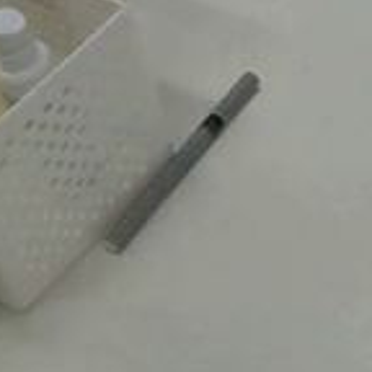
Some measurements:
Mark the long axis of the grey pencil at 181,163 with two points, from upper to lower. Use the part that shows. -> 255,76 and 108,248
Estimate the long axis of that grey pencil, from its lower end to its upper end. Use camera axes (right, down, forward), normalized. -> (0.58, -0.69, 0.43)
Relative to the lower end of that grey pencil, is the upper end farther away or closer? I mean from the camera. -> Farther away.
